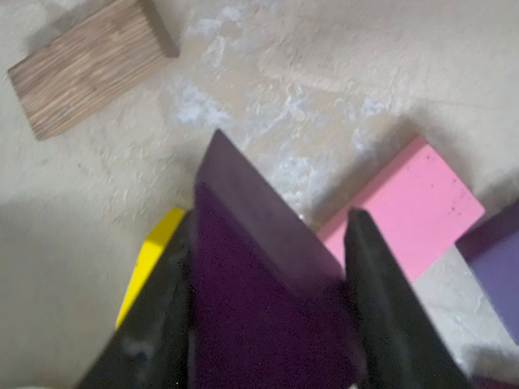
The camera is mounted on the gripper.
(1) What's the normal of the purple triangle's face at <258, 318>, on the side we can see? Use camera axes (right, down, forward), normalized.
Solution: (-0.08, 0.08, -0.99)
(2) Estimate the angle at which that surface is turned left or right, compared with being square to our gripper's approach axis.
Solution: 3° left
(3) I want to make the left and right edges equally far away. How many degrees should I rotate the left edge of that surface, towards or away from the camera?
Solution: Turn it 4° towards the camera
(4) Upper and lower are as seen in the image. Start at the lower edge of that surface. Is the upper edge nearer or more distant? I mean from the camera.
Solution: Nearer
